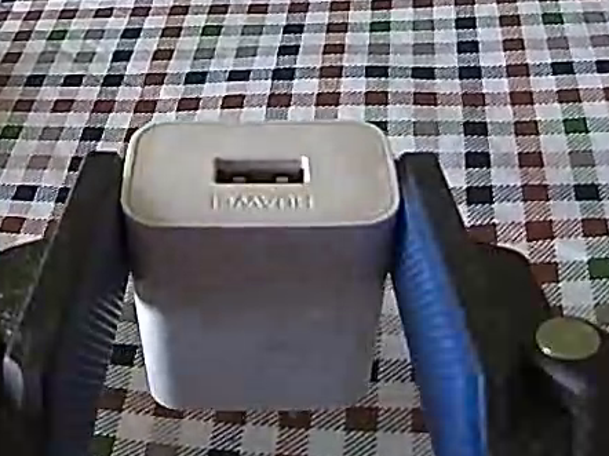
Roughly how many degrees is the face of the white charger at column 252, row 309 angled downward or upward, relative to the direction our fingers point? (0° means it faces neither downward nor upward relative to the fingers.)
13° down
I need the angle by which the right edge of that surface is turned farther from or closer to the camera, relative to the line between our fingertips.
1° farther
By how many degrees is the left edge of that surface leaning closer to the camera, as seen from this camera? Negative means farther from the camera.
1
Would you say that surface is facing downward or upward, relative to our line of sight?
down
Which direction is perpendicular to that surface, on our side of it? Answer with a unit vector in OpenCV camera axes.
x=0.06, y=0.72, z=-0.69
